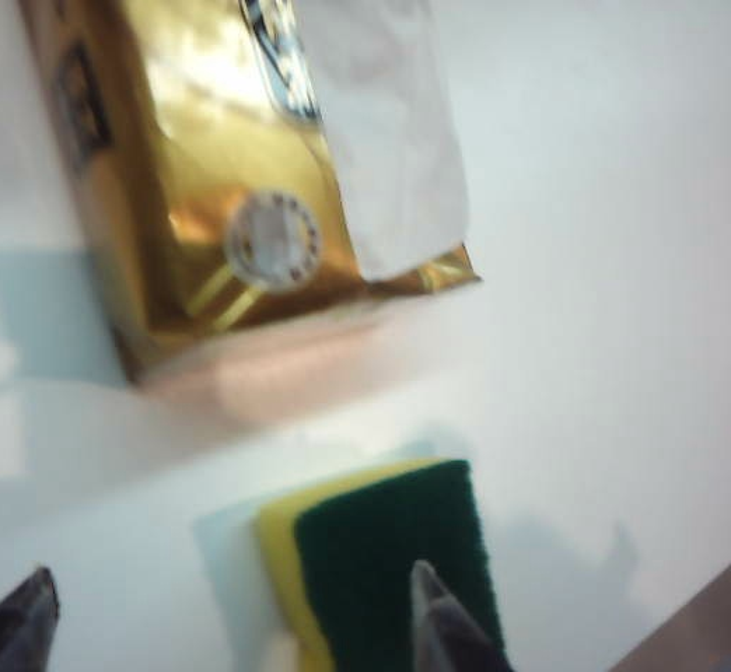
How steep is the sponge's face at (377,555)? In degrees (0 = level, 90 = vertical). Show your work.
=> Normal (right, down, forward): [0.60, -0.14, -0.79]
Up: [0.57, -0.18, -0.80]
Result: 3 degrees
